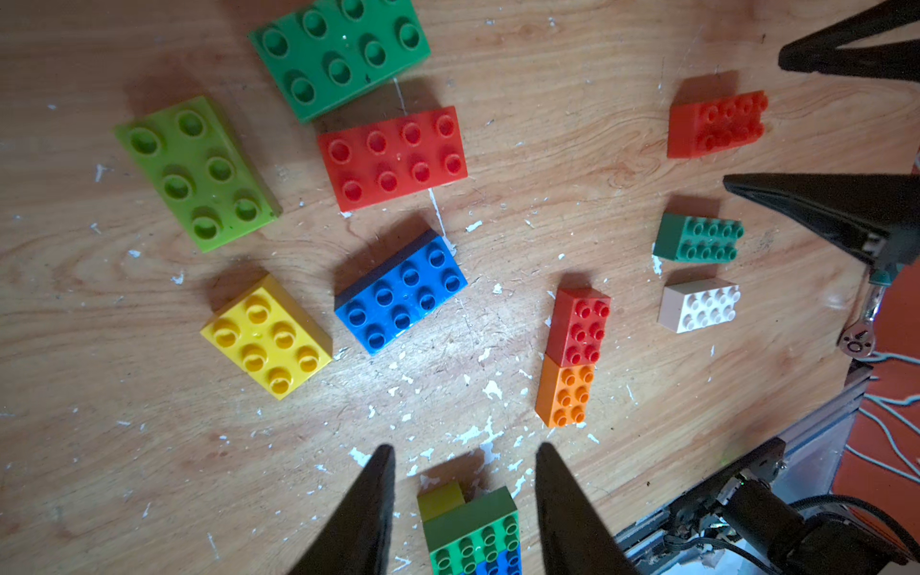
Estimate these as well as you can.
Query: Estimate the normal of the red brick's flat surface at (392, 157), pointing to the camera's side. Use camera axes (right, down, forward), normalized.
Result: [0.33, 0.32, -0.89]
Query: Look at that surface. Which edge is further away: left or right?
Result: right
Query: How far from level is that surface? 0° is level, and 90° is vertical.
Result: 0 degrees
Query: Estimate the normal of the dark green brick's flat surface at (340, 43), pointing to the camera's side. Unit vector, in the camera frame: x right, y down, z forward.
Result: [0.31, 0.35, -0.88]
